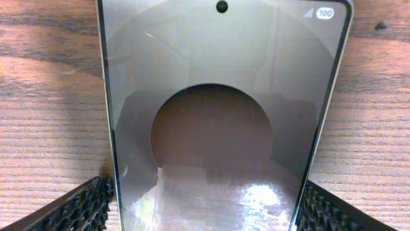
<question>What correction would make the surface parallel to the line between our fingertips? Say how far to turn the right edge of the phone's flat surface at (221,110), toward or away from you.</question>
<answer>0°.</answer>
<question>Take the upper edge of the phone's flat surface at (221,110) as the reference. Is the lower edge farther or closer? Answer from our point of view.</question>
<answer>Farther.</answer>
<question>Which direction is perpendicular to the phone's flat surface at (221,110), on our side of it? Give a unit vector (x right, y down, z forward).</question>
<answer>[-0.01, 0.33, -0.94]</answer>
